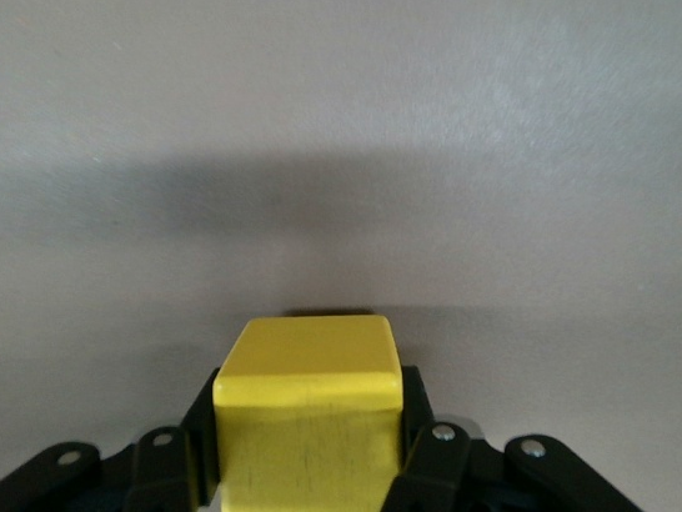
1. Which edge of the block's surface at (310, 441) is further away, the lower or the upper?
The lower edge
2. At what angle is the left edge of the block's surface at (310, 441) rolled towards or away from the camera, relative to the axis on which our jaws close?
1° away from the camera
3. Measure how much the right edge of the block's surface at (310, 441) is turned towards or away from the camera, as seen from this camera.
5° towards the camera
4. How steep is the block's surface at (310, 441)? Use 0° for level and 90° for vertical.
4°
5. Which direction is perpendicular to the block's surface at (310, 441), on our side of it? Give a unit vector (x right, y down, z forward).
x=-0.02, y=0.18, z=-0.98
